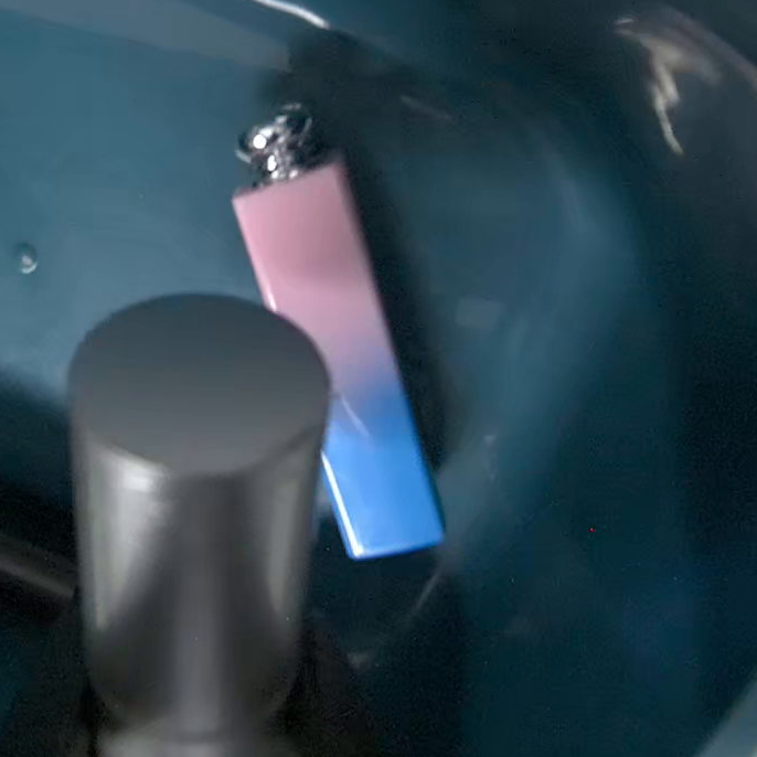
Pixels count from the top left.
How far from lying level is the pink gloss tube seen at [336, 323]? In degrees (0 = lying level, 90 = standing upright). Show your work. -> Ends: upper [268, 113]; lower [411, 551]
Axis, lower to upper (right, down, forward): x=-0.28, y=-0.87, z=-0.40
Up: x=0.05, y=0.39, z=-0.92
Result: 1 degree
